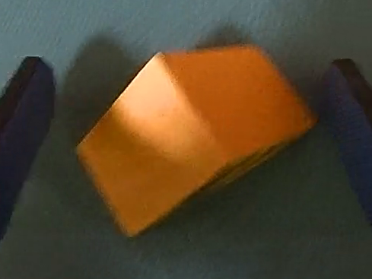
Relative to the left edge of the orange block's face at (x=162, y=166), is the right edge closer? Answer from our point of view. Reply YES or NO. YES
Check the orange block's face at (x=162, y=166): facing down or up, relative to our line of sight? Down.
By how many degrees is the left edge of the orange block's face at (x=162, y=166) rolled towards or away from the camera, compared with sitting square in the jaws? 35 degrees away.
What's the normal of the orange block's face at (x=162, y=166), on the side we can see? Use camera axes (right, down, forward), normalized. [-0.56, 0.30, -0.77]
